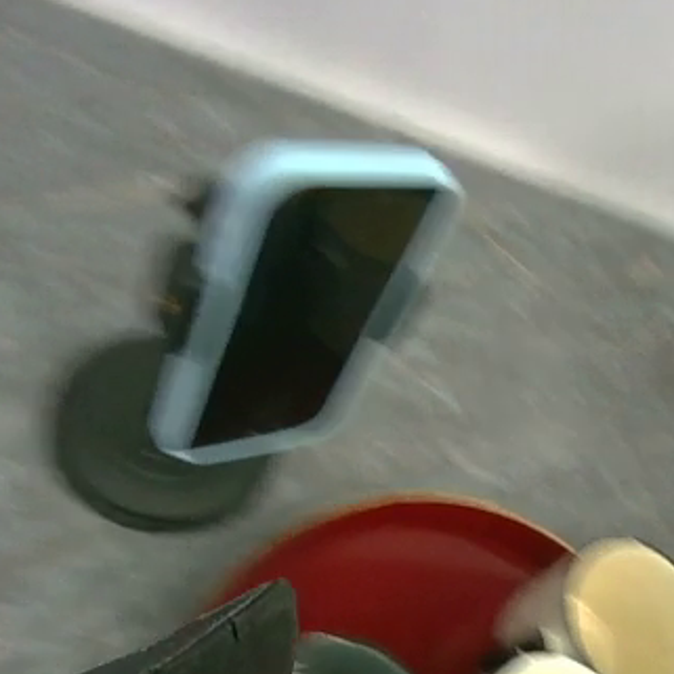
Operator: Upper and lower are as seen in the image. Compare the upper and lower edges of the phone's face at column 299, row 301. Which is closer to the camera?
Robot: upper
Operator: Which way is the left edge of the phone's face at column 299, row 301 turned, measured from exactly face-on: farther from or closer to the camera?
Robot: closer
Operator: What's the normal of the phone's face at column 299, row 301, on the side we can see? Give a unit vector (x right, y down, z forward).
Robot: x=0.44, y=0.74, z=-0.51
